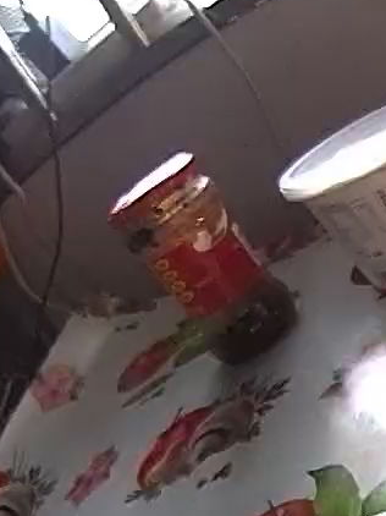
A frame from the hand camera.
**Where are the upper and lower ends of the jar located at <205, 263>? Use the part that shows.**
<141, 179> and <271, 348>

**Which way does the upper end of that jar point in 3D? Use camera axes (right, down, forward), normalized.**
(-0.61, -0.76, -0.22)

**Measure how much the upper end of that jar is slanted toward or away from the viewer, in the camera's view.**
toward by 14°

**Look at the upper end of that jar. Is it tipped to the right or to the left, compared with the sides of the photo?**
left

